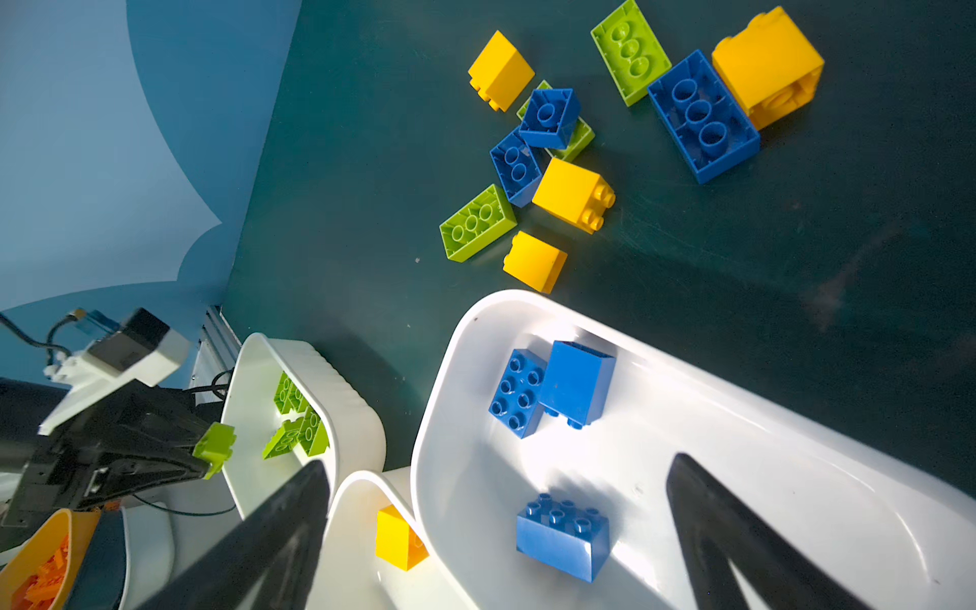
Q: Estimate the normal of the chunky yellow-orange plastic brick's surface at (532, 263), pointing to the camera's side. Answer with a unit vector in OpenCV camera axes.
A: [-0.59, -0.04, -0.81]
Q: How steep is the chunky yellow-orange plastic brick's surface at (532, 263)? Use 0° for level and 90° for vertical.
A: 2 degrees
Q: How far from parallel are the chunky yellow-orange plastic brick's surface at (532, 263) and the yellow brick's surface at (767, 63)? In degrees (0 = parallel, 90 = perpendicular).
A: 2 degrees
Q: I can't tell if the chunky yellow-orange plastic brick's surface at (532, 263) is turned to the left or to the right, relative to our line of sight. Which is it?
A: Left
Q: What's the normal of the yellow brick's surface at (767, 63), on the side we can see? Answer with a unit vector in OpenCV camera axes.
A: [-0.61, -0.07, -0.79]
